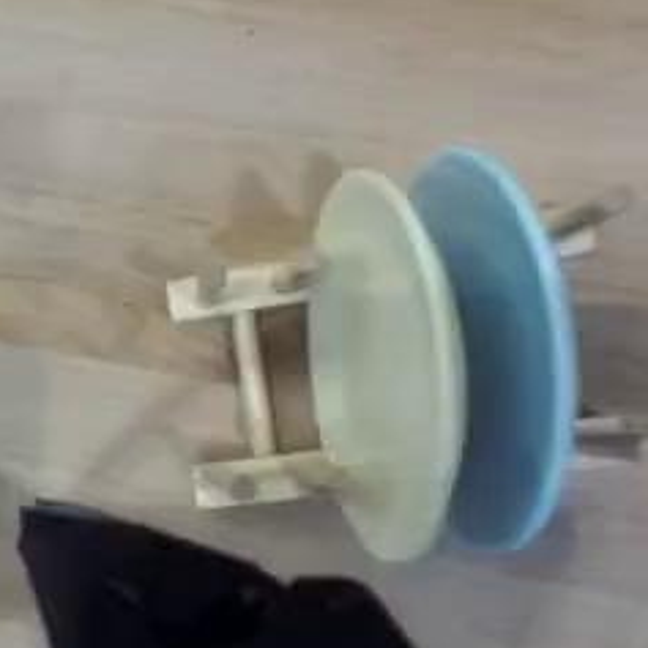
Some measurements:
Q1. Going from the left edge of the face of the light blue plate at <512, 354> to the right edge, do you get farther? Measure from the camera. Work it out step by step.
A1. Normal (right, down, forward): (-0.96, 0.11, -0.26)
Result: No

